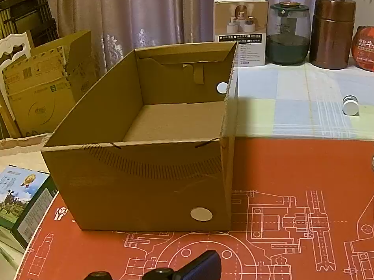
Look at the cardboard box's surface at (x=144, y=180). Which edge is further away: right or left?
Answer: Left
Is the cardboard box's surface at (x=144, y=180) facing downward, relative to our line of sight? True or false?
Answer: True
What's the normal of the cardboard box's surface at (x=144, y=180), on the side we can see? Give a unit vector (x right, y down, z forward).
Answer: x=-0.16, y=0.56, z=-0.81
